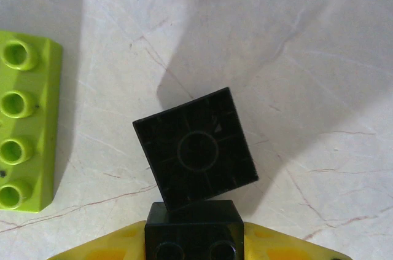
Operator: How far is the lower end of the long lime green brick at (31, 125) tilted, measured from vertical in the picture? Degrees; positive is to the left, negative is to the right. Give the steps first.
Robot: Ends: lower (28, 212); upper (34, 35)
Result: 2
